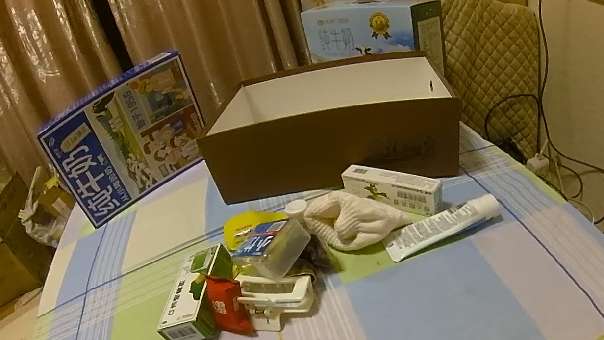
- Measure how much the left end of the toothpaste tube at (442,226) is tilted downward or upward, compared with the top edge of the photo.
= downward by 24 degrees
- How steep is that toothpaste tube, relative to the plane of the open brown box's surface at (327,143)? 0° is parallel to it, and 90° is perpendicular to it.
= 16 degrees
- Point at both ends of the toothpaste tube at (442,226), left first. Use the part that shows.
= (386,251) and (499,201)
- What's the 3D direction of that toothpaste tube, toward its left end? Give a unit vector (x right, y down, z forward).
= (-0.89, 0.45, 0.07)
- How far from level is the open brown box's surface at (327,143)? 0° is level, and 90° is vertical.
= 88 degrees
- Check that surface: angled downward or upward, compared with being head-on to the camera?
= downward
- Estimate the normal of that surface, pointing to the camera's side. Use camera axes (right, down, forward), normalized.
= (-0.10, 0.54, -0.83)
